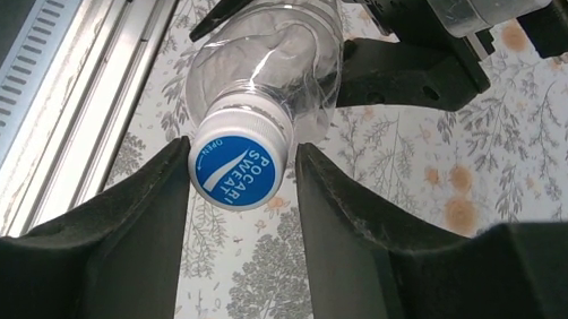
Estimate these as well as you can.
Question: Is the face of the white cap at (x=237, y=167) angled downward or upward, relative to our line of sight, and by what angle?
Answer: Down by 30 degrees

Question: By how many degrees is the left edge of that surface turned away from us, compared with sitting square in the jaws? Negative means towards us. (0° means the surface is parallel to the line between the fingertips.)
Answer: 5

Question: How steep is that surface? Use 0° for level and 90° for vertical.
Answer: 42 degrees

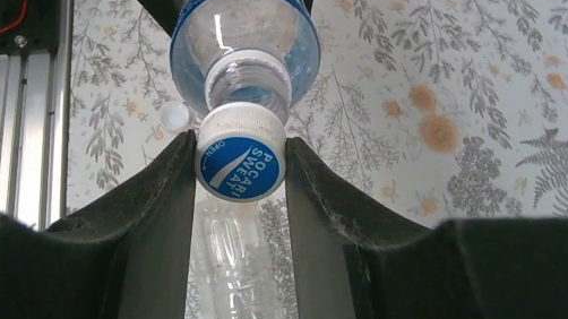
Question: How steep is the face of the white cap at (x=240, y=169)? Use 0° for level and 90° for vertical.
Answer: 53 degrees

